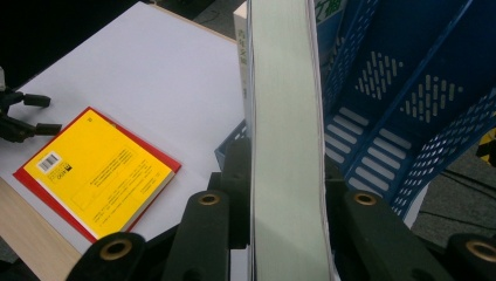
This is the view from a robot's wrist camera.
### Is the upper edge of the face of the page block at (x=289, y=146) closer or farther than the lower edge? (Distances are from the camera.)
Farther.

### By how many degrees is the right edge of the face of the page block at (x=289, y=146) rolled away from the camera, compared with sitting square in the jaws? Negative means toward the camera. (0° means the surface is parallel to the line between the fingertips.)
-2

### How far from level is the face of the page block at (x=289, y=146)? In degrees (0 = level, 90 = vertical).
15 degrees.

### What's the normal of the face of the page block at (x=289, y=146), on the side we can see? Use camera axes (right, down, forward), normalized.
(-0.03, -0.24, -0.97)

